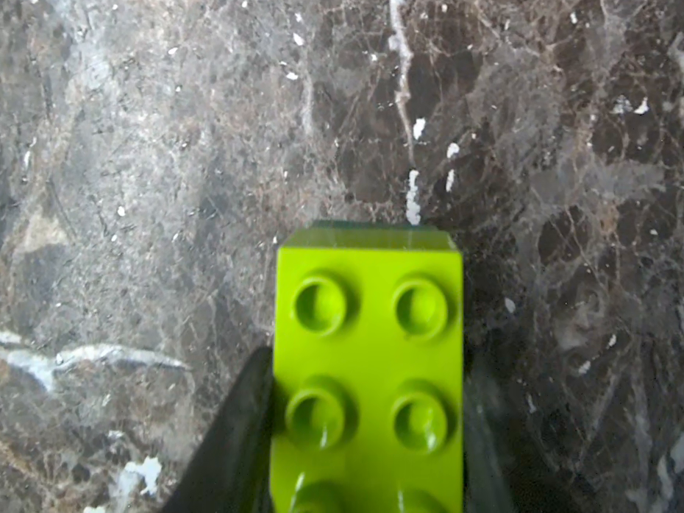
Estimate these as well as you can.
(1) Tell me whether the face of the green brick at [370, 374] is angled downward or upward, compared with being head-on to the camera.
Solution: down
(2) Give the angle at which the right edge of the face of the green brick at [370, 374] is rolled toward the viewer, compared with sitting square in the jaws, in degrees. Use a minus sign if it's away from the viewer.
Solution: 1
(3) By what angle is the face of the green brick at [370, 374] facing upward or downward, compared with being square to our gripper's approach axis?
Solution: 36 degrees up
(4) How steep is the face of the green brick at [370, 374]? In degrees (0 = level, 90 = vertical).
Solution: 4 degrees
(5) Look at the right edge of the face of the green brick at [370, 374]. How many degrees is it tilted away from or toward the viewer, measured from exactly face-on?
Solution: 1 degree toward
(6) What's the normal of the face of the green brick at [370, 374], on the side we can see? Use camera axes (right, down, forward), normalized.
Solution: (-0.06, 0.15, -0.99)
